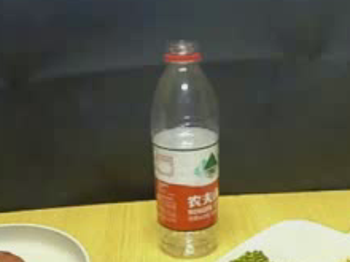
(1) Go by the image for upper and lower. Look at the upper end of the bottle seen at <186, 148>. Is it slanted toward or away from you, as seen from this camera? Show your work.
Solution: Ends: upper <185, 40>; lower <185, 256>
Axis, lower to upper (right, down, forward): (-0.01, -0.99, -0.15)
Result: Toward me
